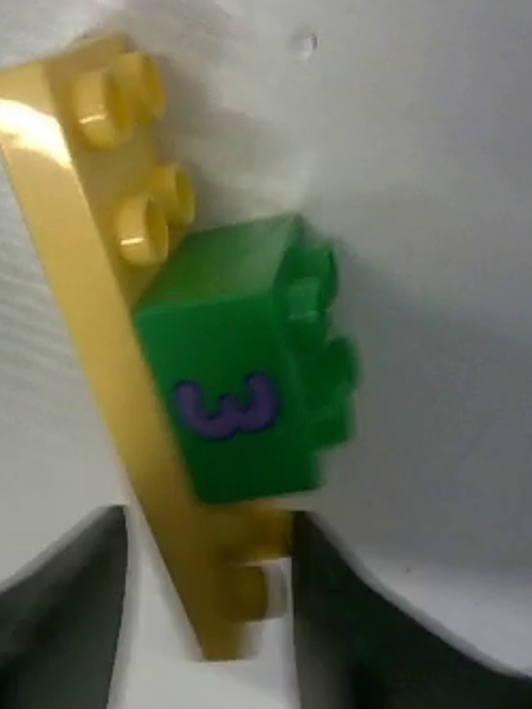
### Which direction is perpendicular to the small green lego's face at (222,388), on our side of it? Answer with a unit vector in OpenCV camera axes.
[-0.12, 0.44, -0.89]

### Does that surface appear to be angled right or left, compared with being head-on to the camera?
left

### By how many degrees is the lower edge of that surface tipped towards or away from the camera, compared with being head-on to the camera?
away from the camera by 29°

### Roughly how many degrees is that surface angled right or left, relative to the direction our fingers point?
left by 9°

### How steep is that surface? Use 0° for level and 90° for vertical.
2°

